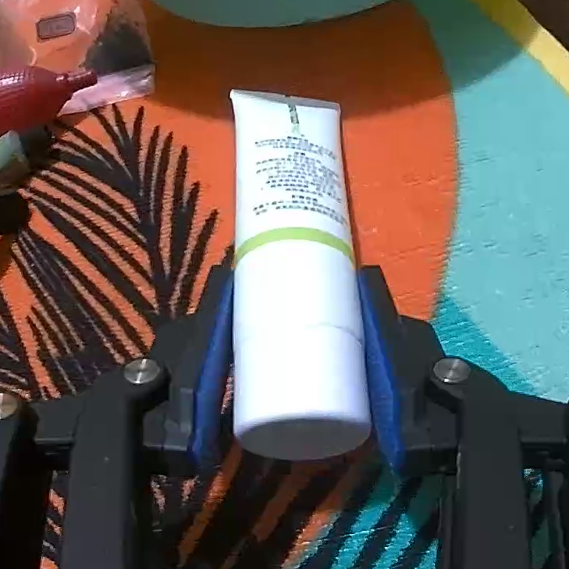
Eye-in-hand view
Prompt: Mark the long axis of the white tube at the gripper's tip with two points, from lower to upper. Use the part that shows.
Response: (300, 460) and (290, 87)

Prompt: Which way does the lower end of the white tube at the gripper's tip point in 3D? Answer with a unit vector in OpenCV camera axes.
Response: x=0.00, y=0.78, z=-0.63

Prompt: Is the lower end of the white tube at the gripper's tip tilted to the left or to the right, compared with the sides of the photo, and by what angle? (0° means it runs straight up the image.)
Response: right by 1 degree

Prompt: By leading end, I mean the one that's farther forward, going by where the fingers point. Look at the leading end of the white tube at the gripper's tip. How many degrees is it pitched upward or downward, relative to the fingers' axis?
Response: up by 21 degrees

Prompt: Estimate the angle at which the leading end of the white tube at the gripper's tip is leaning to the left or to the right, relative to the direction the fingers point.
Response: left by 1 degree

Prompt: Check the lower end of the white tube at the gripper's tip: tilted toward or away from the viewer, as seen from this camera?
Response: toward

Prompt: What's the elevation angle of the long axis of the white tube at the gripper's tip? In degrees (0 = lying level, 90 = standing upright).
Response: 10 degrees

